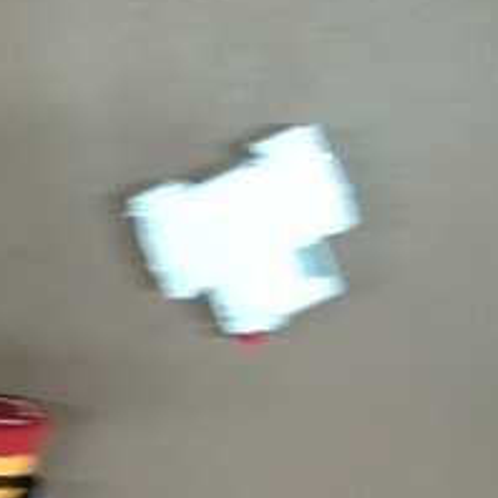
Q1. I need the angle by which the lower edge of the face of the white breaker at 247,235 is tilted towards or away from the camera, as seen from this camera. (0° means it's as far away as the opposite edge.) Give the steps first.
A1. Normal (right, down, forward): [0.14, 0.14, -0.98]
Result: Away by 7 deg.

